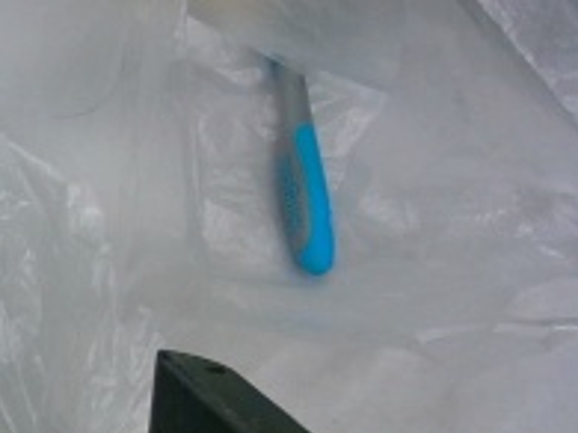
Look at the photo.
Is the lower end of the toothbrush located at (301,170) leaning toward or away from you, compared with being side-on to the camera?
Toward me
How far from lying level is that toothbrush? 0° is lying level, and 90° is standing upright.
3 deg
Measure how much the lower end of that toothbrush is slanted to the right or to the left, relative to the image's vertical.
7 deg to the right
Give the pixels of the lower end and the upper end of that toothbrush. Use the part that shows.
(314,275) and (286,59)
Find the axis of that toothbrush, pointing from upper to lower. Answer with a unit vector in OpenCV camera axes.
(0.10, 0.72, -0.69)
